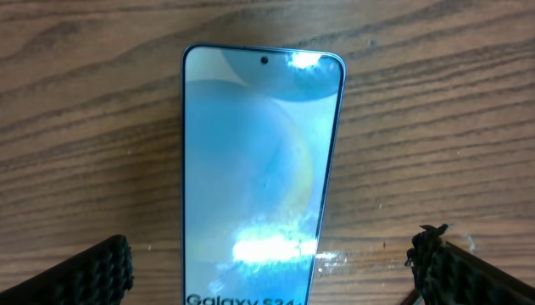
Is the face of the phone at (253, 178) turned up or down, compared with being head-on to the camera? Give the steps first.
Normal (right, down, forward): (0.02, 0.29, -0.96)
Result: Down.
